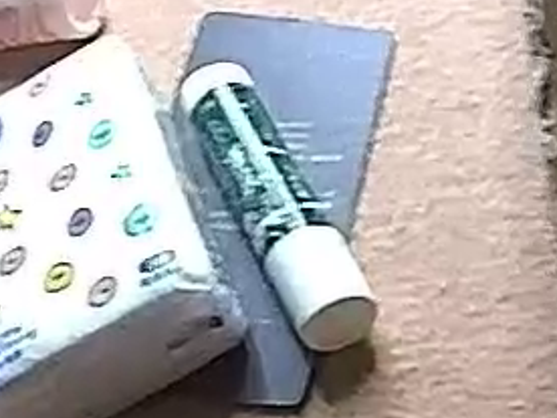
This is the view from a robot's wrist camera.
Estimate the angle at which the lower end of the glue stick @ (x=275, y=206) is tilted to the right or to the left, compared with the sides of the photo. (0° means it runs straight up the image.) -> 29 degrees right
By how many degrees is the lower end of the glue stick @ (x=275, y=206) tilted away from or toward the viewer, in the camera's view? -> 41 degrees toward
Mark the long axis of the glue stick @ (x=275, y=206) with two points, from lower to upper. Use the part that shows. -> (x=352, y=345) and (x=198, y=67)
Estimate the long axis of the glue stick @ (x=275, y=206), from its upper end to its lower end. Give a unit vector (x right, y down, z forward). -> (0.37, 0.67, -0.64)
